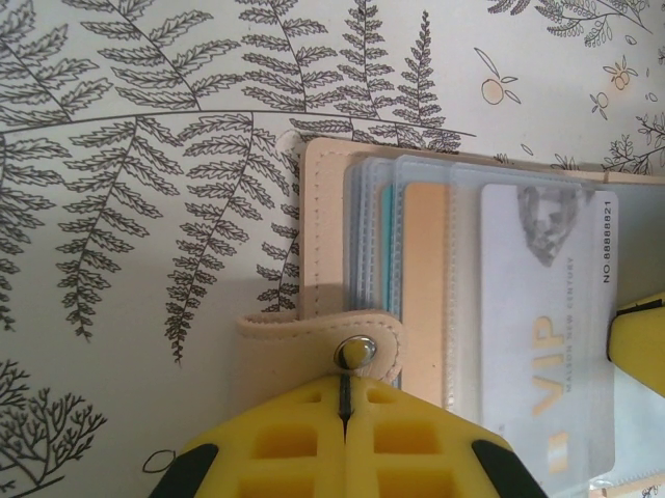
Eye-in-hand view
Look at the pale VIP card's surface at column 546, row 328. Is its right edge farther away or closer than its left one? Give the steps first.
Normal (right, down, forward): x=0.40, y=0.00, z=-0.92
Result: Farther away
